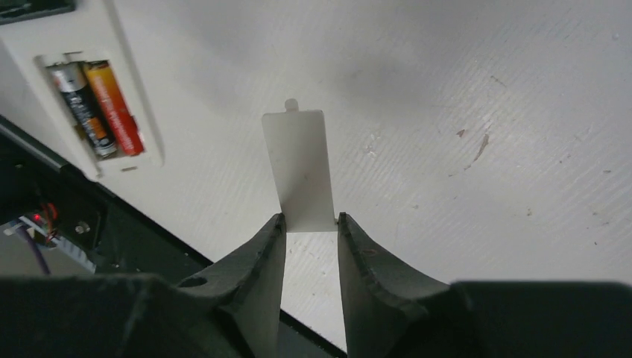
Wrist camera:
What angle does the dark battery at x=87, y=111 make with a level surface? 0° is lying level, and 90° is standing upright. 17°
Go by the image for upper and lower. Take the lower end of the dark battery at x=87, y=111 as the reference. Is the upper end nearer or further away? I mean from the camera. Nearer
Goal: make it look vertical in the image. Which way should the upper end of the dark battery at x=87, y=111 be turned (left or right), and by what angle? Turn it right by 30°
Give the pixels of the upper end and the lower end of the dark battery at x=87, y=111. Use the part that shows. x=59, y=63 and x=112, y=154
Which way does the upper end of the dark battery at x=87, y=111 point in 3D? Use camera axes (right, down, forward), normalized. (-0.02, -0.73, -0.68)
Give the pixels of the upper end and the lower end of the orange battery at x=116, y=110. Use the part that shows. x=93, y=61 and x=136, y=154
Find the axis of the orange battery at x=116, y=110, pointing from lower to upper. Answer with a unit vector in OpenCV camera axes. (-0.01, -0.76, -0.65)
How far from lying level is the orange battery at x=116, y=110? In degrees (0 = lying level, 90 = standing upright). 15°
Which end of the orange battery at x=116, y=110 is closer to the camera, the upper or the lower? Upper
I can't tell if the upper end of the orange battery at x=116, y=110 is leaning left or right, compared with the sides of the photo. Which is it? Left
